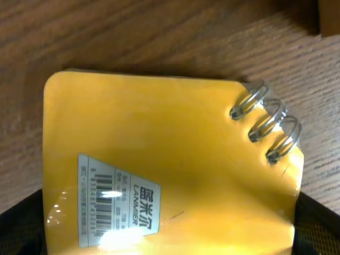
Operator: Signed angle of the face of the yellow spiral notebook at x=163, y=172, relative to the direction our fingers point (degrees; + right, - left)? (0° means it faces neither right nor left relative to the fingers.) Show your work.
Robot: Normal (right, down, forward): (0.01, 0.11, -0.99)
Fingers: (0.00, -0.51, 0.86)
Result: 1
